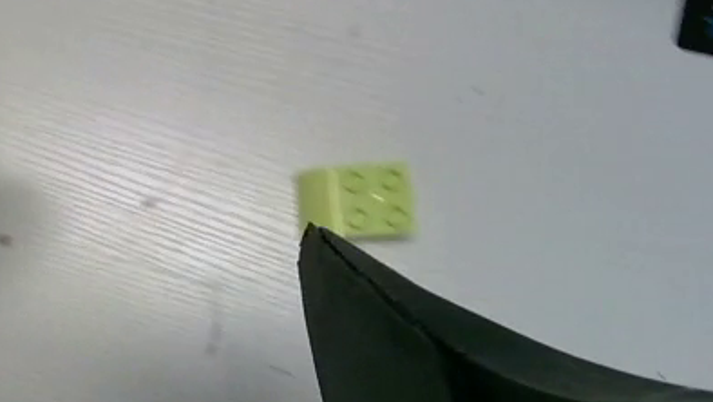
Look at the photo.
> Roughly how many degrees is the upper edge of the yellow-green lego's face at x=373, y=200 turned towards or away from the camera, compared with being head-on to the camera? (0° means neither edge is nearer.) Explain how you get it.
Normal (right, down, forward): (0.09, -0.08, -0.99)
Result: Away from the camera by 5°.
